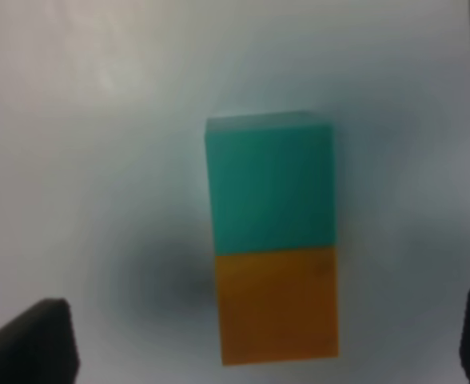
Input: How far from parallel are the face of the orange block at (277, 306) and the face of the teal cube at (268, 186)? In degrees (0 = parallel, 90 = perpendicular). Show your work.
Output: Normal (right, down, forward): x=0.08, y=0.24, z=-0.97
Other normal: x=0.09, y=0.21, z=-0.97
Result: 2 degrees
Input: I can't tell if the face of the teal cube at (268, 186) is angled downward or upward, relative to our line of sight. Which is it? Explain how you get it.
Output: Normal (right, down, forward): x=0.09, y=0.21, z=-0.97
Result: downward
